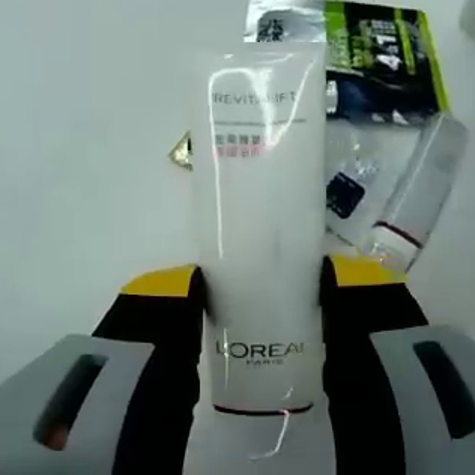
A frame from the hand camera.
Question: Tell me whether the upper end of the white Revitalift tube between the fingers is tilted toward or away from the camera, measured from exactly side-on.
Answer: Toward the camera.

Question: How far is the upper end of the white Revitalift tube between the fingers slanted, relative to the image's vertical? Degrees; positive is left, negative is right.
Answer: 2

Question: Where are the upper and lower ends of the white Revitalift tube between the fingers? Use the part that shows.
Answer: (254, 44) and (269, 414)

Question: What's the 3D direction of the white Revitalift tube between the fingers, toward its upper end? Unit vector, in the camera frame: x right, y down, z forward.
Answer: x=-0.04, y=-0.98, z=-0.20

